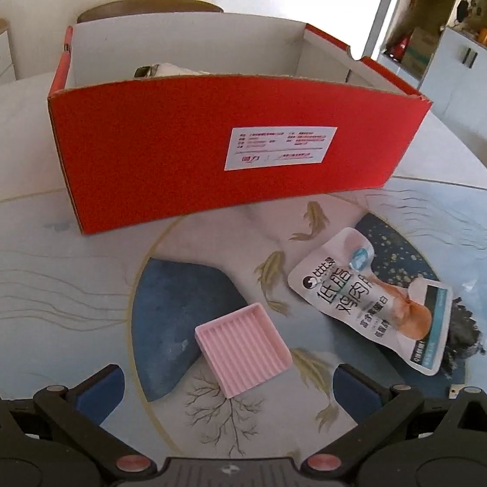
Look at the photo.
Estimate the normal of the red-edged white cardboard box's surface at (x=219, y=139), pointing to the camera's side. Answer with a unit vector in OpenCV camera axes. (0.36, 0.78, -0.51)
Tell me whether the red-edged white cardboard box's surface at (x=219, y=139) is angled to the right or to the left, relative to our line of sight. To the right
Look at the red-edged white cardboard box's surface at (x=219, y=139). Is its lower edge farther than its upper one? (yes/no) Yes
